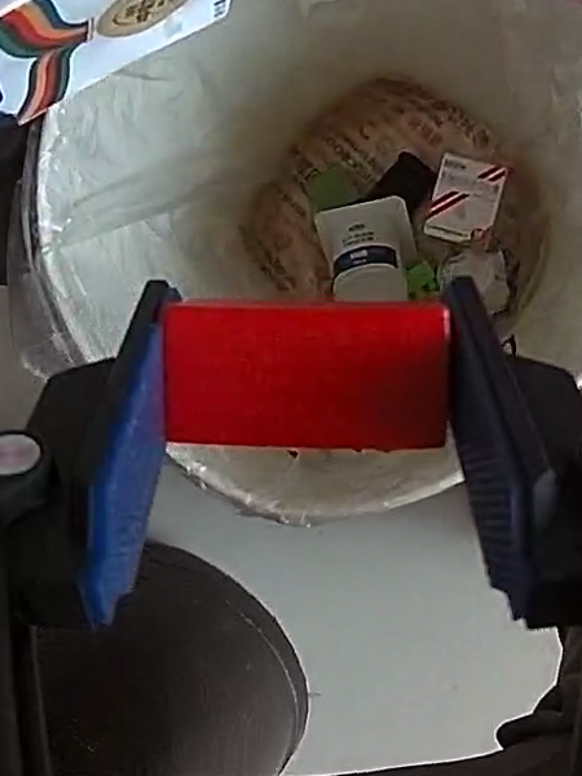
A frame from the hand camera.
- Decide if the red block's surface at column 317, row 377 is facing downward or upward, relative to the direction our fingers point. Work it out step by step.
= Normal (right, down, forward): x=-0.06, y=0.31, z=-0.95
Fingers: x=0.02, y=-0.57, z=0.82
Result: Upward
